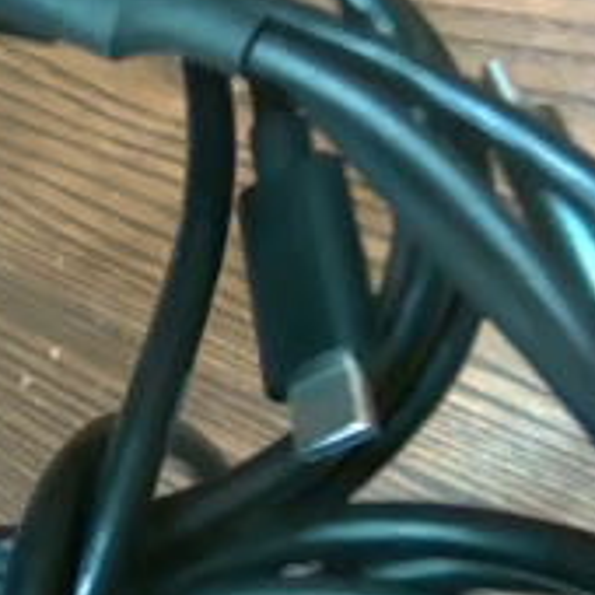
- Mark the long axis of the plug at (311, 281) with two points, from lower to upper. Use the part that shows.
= (339, 455) and (283, 105)
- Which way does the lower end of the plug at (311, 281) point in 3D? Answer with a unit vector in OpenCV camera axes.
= [0.14, 0.91, -0.38]
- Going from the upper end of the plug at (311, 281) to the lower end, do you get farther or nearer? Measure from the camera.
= Nearer
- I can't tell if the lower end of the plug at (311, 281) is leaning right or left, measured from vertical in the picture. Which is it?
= Right
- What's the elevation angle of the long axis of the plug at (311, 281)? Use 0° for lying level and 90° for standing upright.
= 8°
